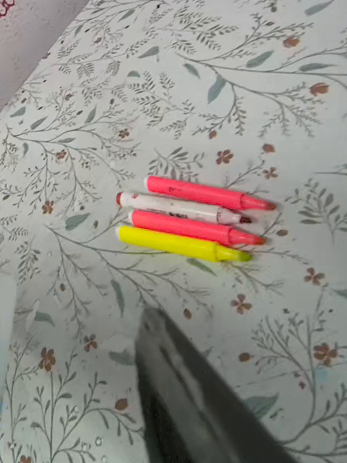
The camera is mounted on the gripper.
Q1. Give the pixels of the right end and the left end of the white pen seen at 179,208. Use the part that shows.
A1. 249,220 and 116,197

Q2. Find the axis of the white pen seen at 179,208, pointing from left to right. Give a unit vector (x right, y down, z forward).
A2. x=0.89, y=0.14, z=-0.44

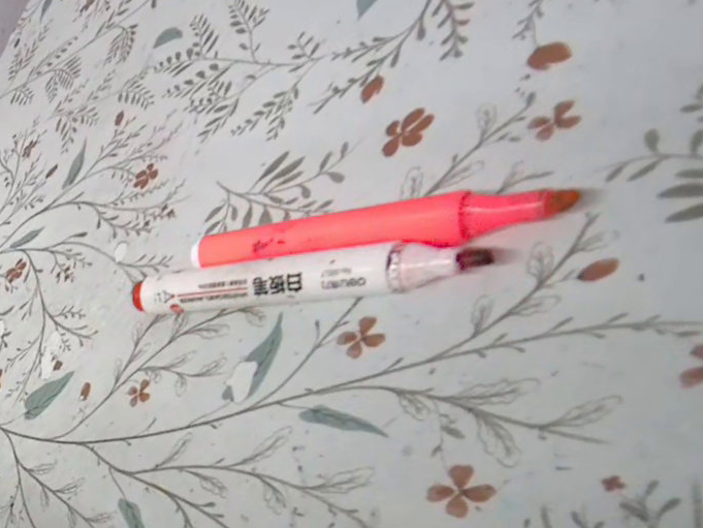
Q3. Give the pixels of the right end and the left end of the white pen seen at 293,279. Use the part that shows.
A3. 492,258 and 132,296

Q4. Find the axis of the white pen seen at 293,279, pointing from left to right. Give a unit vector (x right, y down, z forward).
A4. x=0.89, y=-0.04, z=-0.45

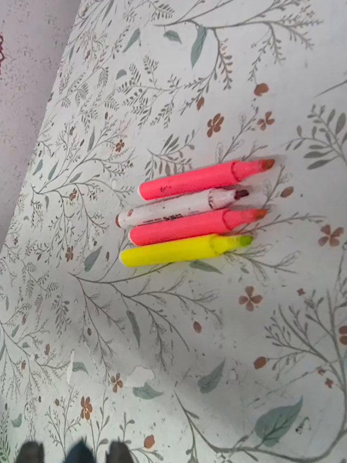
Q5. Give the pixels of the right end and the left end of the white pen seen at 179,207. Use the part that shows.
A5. 248,192 and 116,221

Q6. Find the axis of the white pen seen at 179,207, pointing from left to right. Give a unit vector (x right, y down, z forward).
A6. x=0.75, y=-0.11, z=-0.65

